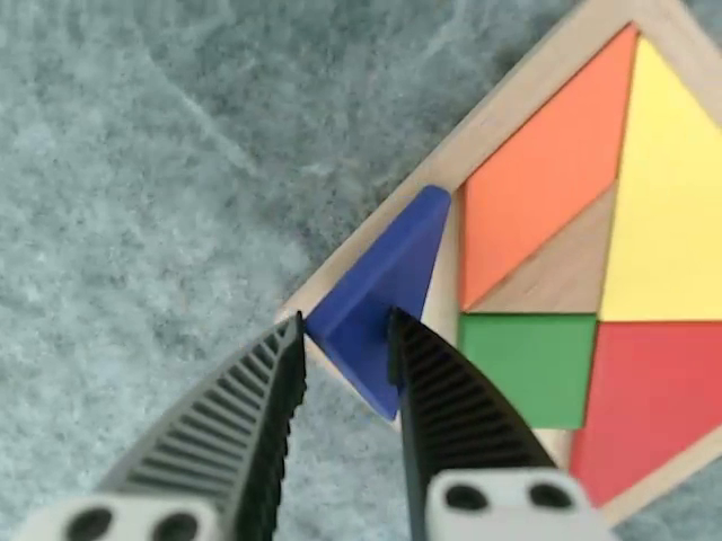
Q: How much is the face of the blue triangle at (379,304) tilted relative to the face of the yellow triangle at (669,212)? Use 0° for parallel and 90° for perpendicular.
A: 38°
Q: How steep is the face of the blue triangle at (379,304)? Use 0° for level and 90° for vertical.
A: 37°
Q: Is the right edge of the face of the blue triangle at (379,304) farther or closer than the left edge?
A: farther
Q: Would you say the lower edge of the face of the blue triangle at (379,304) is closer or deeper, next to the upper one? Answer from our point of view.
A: deeper
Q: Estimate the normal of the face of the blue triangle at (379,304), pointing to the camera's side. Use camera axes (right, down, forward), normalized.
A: [0.60, 0.38, -0.70]
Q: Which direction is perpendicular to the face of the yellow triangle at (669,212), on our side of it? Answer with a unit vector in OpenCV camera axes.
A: [-0.02, 0.36, -0.93]
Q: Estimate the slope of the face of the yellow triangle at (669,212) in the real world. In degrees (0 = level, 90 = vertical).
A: 2°
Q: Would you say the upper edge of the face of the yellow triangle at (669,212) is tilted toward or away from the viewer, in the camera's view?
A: toward the viewer
